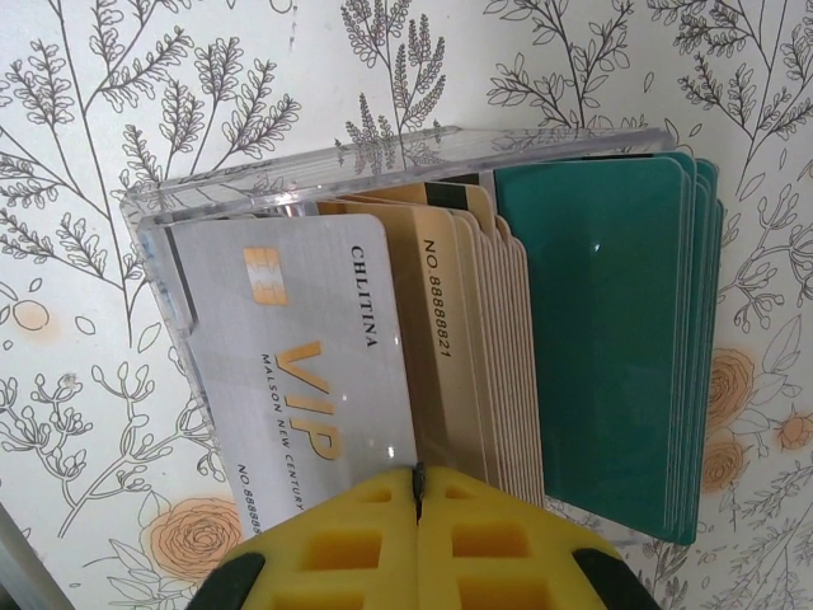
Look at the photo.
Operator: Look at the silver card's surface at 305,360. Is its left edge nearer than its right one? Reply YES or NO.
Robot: NO
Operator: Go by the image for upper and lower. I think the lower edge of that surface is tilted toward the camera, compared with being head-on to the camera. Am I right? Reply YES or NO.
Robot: NO
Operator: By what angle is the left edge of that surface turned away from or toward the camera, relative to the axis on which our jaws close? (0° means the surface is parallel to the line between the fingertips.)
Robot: away from the camera by 20°
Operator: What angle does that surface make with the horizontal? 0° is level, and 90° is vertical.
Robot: 30°
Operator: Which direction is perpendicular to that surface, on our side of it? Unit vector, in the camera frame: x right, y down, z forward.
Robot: (-0.34, 0.33, -0.88)
